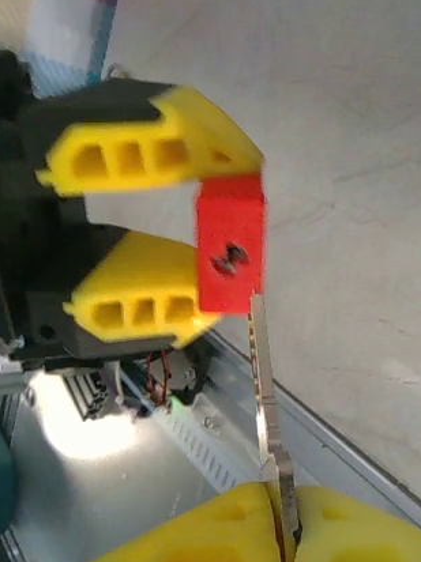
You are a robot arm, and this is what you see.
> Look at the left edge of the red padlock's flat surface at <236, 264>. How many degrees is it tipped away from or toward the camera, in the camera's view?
2 deg away
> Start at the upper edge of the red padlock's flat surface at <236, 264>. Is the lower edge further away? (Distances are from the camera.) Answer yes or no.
yes
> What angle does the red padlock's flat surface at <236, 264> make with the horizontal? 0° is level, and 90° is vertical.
53 deg
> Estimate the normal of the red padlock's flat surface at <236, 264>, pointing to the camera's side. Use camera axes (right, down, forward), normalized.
[-0.08, 0.45, -0.89]
